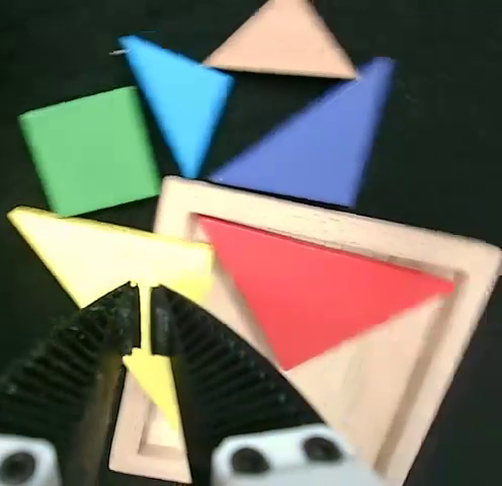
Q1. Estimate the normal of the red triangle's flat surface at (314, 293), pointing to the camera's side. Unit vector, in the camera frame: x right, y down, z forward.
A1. x=0.16, y=0.34, z=-0.93

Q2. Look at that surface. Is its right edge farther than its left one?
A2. Yep

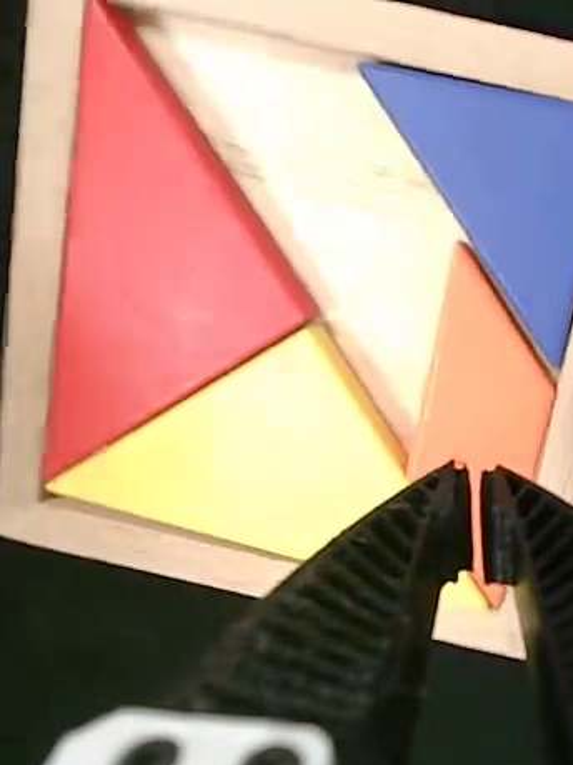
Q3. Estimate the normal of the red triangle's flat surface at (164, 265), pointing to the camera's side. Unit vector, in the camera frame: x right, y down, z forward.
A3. x=-0.34, y=0.21, z=-0.92

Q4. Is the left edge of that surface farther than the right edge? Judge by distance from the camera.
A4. Yep

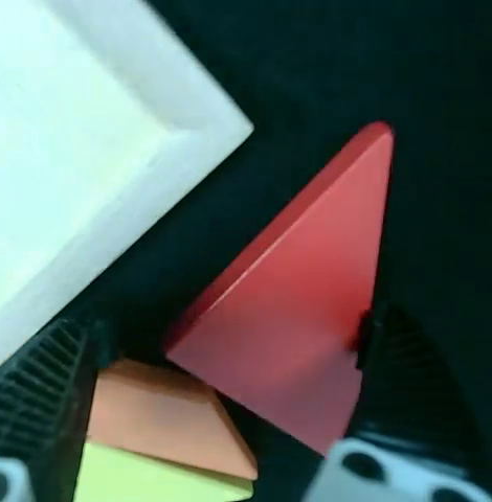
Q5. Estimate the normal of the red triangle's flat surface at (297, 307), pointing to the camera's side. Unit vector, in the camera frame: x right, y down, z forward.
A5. x=0.19, y=0.46, z=-0.87

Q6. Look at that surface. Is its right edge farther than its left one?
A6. Yep

